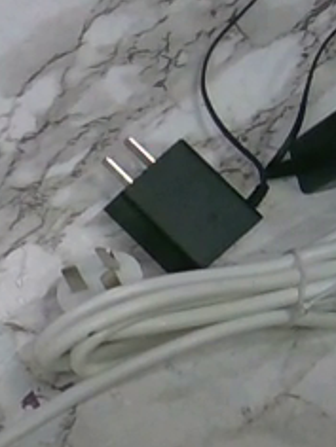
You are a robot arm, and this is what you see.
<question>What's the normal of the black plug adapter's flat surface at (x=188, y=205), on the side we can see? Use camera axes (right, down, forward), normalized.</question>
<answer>[0.34, -0.26, -0.90]</answer>
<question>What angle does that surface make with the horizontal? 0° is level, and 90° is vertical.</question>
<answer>1 degree</answer>
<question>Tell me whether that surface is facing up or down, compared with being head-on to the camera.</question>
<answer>up</answer>
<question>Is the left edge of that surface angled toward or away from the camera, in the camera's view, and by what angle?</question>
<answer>toward the camera by 22 degrees</answer>
